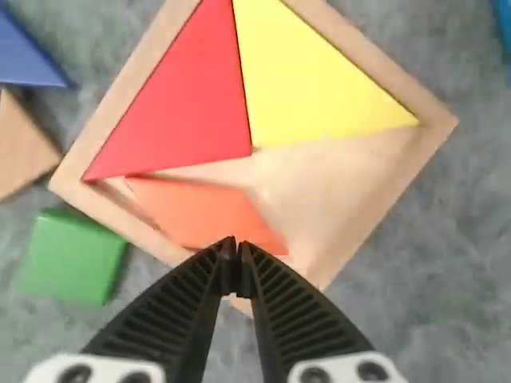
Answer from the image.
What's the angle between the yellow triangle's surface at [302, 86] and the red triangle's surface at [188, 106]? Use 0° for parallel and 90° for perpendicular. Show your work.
Normal (right, down, forward): [0.06, 0.18, -0.98]
Other normal: [0.04, 0.17, -0.98]
Result: 1°

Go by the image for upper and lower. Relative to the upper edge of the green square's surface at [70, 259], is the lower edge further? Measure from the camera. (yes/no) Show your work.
Normal (right, down, forward): [0.09, 0.18, -0.98]
Result: yes

